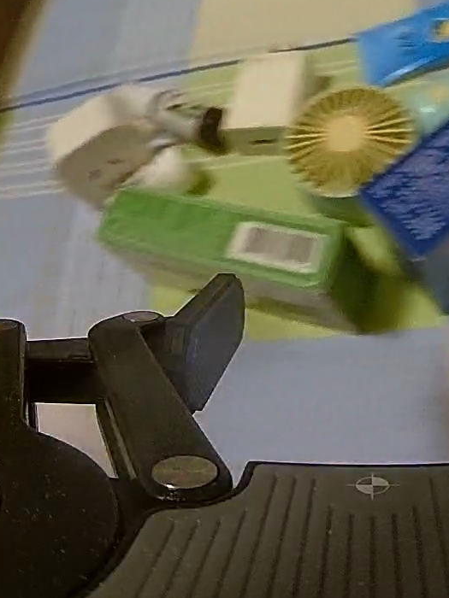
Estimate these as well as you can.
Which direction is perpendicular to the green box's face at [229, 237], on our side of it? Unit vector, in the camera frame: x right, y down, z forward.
(-0.41, -0.31, -0.85)
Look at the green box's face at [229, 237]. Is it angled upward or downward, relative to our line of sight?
Upward.
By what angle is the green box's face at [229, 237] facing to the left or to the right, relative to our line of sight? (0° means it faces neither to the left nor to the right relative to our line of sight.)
26 deg to the left.
